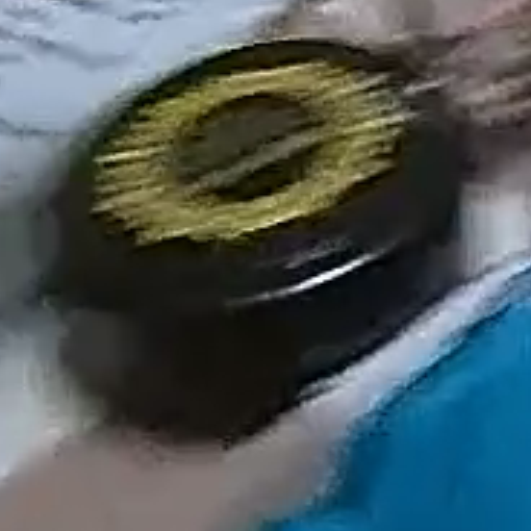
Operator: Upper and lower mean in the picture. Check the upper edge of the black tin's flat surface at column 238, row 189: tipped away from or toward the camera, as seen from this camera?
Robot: Away from the camera
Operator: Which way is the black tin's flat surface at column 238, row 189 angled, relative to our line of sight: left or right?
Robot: Left
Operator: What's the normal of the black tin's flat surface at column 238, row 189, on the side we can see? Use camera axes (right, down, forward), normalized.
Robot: (-0.20, -0.78, -0.59)
